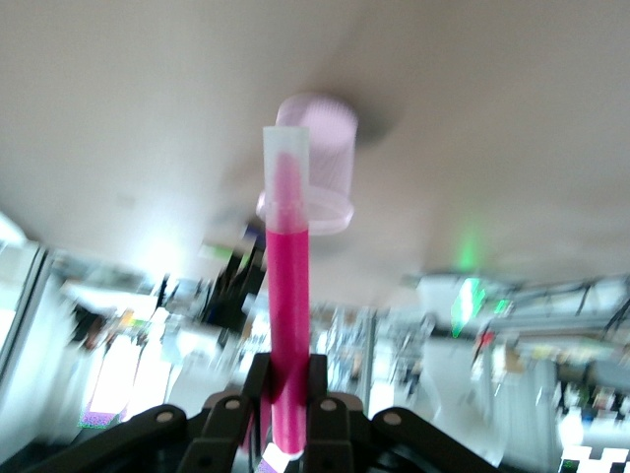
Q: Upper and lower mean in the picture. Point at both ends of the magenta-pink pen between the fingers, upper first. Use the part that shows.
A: (x=285, y=126) and (x=292, y=457)
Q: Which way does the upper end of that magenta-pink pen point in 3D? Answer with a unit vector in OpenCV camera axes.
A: (-0.01, -0.98, -0.18)
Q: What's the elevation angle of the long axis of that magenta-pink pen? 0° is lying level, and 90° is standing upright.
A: 60°.
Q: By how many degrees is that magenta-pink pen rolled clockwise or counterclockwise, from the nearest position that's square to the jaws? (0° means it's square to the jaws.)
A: 0°.
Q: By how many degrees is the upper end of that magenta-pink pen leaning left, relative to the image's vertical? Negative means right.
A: 1
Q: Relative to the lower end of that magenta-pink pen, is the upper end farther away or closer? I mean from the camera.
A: Closer.
